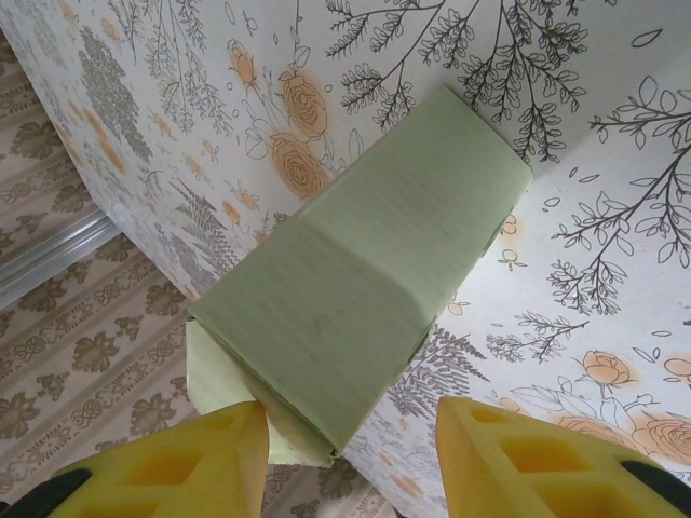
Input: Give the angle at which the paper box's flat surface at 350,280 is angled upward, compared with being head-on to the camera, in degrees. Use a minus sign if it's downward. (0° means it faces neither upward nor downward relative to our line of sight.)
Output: 19
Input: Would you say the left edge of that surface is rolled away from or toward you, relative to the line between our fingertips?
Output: toward
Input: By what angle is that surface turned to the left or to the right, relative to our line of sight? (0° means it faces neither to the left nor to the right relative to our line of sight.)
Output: right by 19°
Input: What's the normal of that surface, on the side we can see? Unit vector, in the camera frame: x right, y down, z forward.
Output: x=0.30, y=-0.35, z=-0.89
